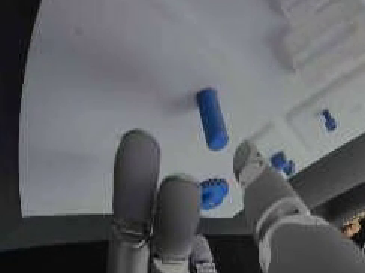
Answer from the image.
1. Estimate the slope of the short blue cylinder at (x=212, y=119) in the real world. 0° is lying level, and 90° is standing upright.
88 degrees
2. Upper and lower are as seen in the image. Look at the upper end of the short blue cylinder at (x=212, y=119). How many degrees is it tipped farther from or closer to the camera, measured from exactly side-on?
Farther from the camera by 40 degrees
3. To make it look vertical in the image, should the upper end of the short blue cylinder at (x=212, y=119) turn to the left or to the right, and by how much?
Turn it to the right by 13 degrees
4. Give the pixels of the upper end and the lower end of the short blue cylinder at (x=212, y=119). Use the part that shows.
(x=205, y=89) and (x=219, y=149)
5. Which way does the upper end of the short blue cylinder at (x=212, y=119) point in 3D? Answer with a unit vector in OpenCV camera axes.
[-0.17, -0.77, 0.61]
